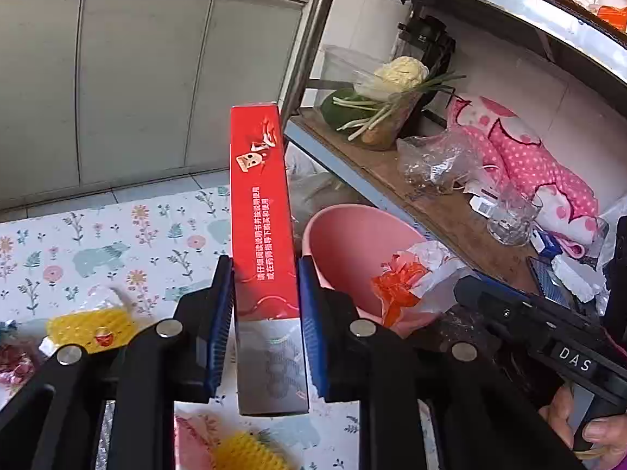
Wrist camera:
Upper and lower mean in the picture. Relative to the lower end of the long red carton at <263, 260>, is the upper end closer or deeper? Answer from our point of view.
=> deeper
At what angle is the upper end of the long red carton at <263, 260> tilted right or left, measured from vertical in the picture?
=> left by 4 deg
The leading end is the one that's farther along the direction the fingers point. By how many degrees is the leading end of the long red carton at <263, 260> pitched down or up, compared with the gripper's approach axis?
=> up by 41 deg
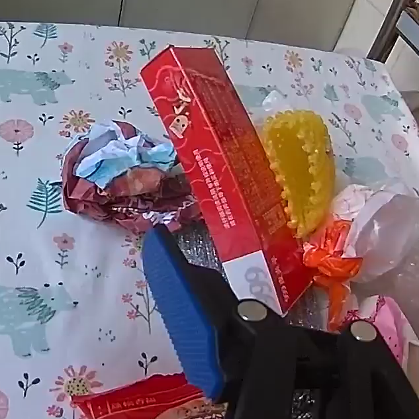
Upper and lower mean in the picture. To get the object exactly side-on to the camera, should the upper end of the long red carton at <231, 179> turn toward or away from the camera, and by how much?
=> turn it toward the camera by 2 deg
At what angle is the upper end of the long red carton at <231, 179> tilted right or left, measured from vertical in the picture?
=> left by 23 deg
